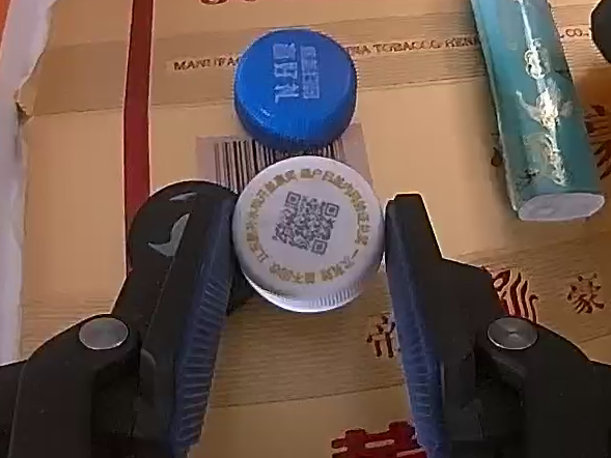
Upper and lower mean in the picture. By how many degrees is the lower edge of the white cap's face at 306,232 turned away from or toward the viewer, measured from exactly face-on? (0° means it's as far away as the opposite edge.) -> Toward by 15 degrees
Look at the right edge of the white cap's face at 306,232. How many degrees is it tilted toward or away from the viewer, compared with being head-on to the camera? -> Toward by 1 degree
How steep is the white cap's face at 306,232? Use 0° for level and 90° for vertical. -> 8 degrees
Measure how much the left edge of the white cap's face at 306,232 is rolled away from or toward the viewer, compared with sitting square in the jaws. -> Away by 1 degree
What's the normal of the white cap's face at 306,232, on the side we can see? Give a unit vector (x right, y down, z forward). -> (-0.02, -0.27, -0.96)
